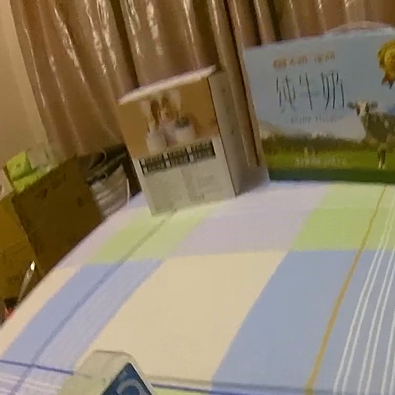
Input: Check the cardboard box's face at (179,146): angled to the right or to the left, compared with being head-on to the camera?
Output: left
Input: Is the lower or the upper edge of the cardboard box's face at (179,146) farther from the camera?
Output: lower
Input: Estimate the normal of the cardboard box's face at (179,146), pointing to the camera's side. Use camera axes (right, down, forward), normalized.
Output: [-0.25, 0.37, -0.89]
